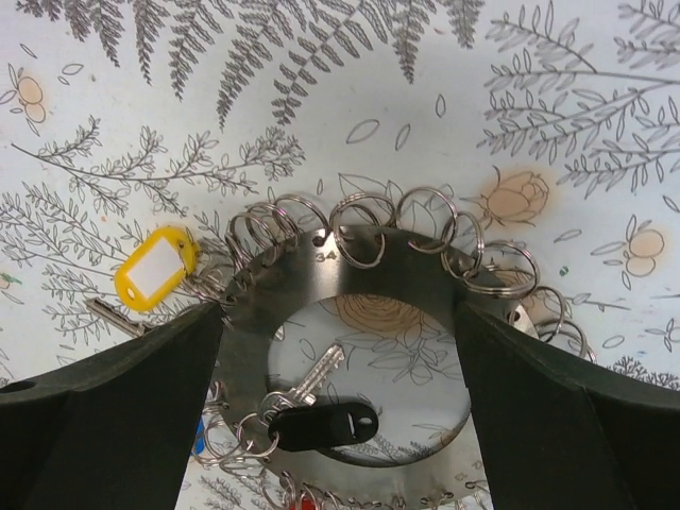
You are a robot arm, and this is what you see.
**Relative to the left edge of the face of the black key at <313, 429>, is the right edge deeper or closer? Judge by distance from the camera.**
Closer.

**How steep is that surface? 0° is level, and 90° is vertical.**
6 degrees.

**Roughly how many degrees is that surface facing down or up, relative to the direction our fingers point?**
Up by 35 degrees.

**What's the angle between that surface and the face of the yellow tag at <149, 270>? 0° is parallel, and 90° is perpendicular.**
5 degrees.

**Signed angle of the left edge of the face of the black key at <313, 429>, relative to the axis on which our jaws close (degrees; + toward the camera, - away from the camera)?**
-8

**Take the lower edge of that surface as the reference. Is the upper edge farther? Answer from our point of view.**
No.

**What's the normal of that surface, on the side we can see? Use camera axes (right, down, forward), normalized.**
(-0.15, 0.25, -0.96)

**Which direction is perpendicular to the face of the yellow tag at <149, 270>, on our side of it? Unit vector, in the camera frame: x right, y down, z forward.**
(-0.24, 0.26, -0.94)

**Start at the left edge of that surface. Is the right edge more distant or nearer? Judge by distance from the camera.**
Nearer.

